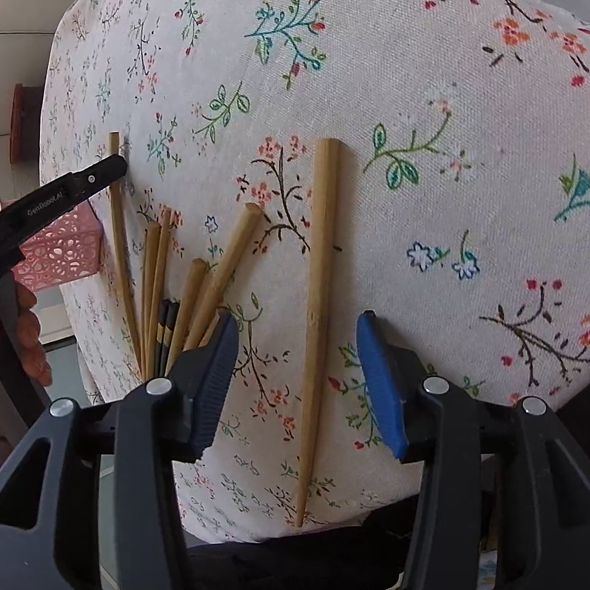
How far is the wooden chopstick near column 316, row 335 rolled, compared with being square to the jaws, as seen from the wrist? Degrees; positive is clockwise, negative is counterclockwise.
2
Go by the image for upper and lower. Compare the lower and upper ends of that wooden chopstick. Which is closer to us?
The upper end
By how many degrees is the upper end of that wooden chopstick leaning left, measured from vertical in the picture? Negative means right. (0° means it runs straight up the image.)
-4
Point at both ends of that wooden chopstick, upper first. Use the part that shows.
column 326, row 138 and column 300, row 527
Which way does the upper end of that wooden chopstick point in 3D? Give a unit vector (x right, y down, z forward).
(0.03, -0.91, -0.41)
